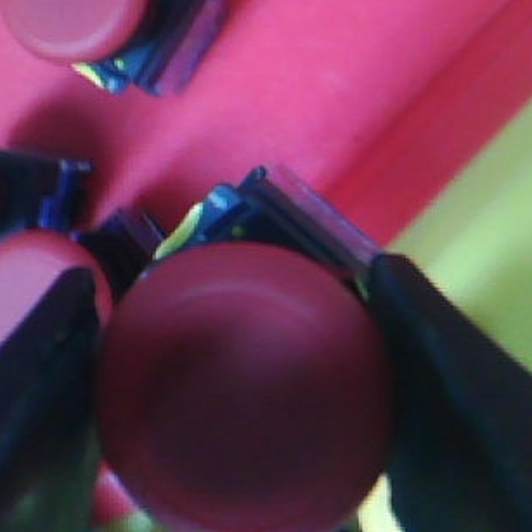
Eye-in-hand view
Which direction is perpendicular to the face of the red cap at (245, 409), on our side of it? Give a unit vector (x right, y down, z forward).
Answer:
(-0.07, 0.12, -0.99)
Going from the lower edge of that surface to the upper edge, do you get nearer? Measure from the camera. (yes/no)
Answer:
Yes
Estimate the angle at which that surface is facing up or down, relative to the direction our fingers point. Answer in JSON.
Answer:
{"direction": "up", "degrees": 25}
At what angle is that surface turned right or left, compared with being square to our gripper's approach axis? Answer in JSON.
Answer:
{"direction": "left", "degrees": 6}
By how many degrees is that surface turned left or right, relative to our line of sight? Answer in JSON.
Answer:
{"direction": "left", "degrees": 6}
